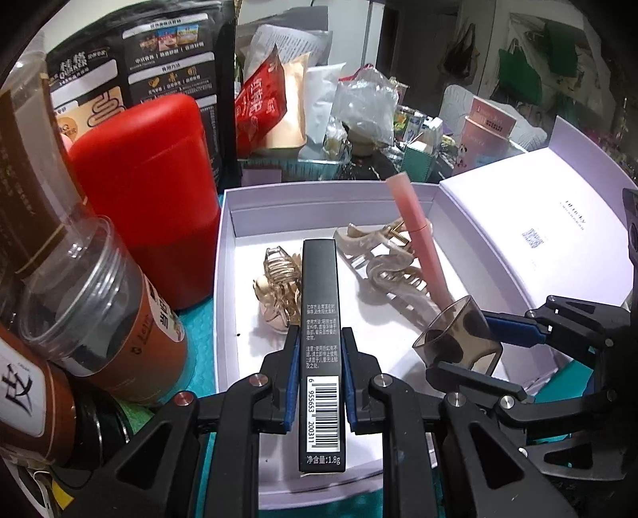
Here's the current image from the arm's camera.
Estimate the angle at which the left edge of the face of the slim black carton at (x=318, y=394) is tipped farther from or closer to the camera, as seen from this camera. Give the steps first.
Normal (right, down, forward): [-0.02, -0.59, -0.81]
Result: farther by 1°

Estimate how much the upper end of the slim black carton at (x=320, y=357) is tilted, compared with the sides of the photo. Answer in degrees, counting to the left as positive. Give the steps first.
Ends: upper (x=319, y=238); lower (x=321, y=473)
Result: 0

